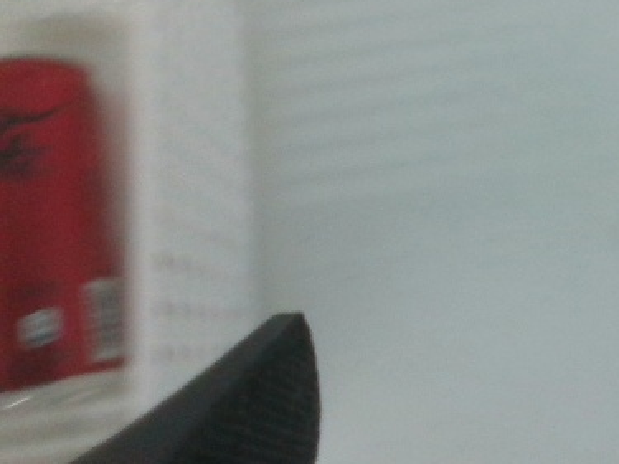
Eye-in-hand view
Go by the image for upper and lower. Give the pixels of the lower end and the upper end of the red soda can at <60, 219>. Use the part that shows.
<67, 382> and <54, 59>
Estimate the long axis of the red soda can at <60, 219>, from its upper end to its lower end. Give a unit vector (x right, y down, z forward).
[0.16, 0.93, -0.33]
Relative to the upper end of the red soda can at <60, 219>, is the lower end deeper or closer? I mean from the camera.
closer
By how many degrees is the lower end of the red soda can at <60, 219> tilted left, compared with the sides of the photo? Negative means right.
-2
